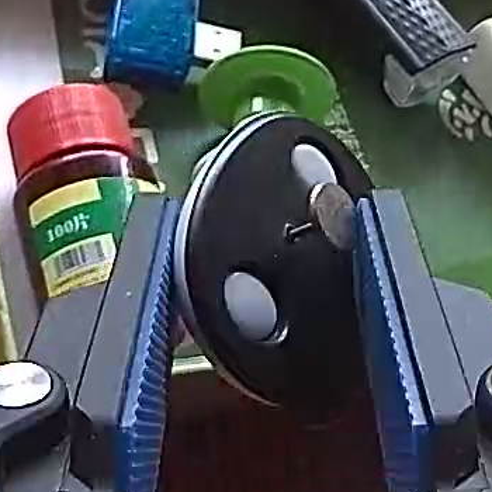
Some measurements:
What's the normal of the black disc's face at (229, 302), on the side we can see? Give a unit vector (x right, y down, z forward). [0.48, -0.07, -0.87]
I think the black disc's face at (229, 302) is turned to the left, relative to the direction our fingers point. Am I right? No.
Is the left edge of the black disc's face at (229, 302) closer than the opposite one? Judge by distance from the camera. Yes.
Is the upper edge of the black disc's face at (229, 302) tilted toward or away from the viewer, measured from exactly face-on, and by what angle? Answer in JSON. {"direction": "none", "degrees": 0}
